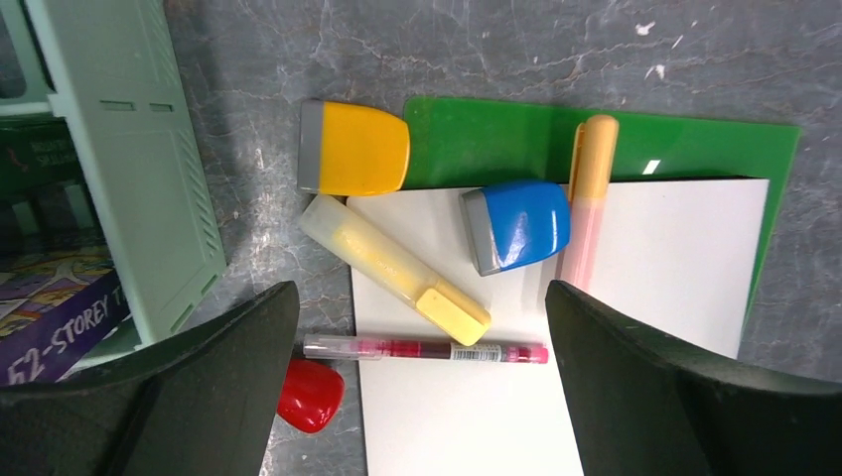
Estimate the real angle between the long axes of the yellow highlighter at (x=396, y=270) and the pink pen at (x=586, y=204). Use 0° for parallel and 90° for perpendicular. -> 54 degrees
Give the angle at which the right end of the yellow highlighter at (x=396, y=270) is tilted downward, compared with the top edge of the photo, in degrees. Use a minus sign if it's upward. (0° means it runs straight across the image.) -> 35
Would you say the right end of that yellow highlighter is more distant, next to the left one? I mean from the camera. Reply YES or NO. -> YES
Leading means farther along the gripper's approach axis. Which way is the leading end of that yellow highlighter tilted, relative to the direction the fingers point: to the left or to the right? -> Left
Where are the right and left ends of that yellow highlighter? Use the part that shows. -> (x=485, y=332) and (x=307, y=208)
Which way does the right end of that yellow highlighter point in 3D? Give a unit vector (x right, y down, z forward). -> x=0.80, y=0.58, z=0.16
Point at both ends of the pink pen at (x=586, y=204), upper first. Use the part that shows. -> (x=598, y=115) and (x=575, y=290)
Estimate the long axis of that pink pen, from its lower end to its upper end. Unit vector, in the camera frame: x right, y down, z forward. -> x=0.02, y=-0.96, z=-0.28
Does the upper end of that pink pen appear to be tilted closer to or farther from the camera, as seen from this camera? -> Closer
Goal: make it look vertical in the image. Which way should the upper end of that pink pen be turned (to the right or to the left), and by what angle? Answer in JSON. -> {"turn": "left", "degrees": 8}
